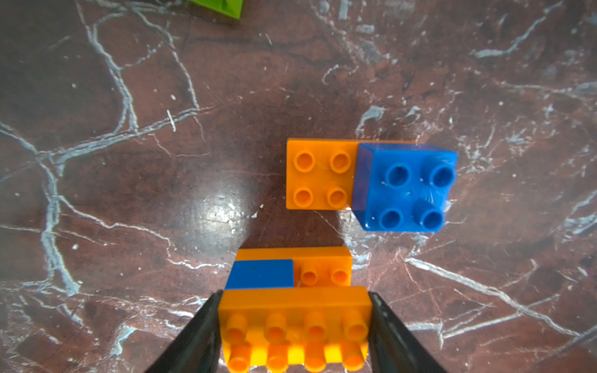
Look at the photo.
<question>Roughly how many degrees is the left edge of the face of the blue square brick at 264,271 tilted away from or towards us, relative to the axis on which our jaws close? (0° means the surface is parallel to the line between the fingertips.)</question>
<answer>Away from us by 1 degree</answer>
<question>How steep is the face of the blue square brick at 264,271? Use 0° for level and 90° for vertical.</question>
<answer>86 degrees</answer>
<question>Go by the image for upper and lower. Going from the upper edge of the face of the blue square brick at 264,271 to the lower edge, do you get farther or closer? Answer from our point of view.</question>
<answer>Closer</answer>
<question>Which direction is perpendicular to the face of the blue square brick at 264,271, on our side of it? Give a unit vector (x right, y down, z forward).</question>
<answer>[0.00, -0.92, -0.38]</answer>
